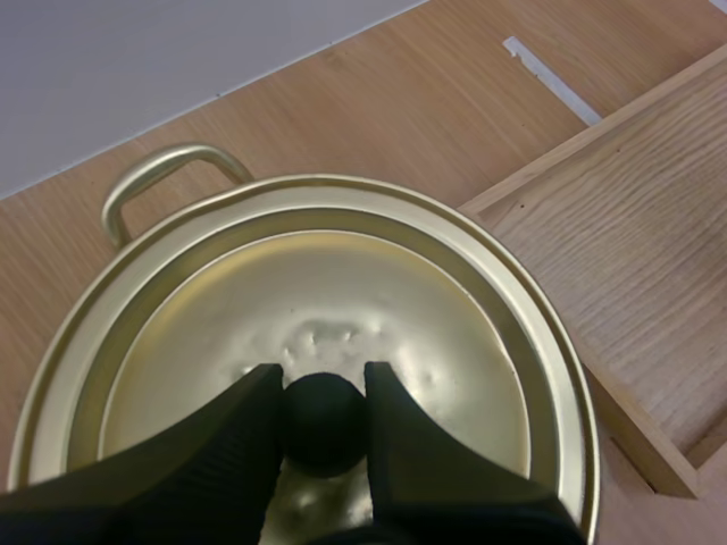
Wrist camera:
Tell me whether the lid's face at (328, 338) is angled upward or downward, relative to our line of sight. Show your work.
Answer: Normal (right, down, forward): [0.08, -0.31, -0.95]
Result: upward
